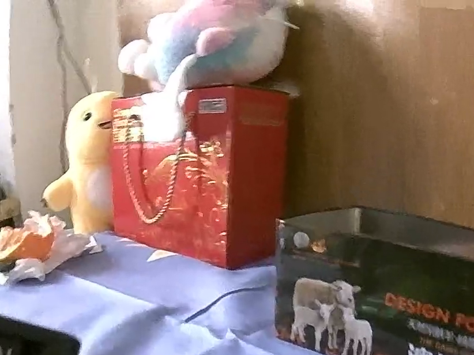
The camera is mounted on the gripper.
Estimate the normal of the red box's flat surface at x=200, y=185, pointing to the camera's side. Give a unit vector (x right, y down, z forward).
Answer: [-0.63, 0.05, -0.77]
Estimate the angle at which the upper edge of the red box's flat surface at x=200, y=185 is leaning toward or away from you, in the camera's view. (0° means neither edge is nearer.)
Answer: Toward by 6 deg
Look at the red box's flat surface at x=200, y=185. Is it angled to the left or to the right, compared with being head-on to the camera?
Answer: Left
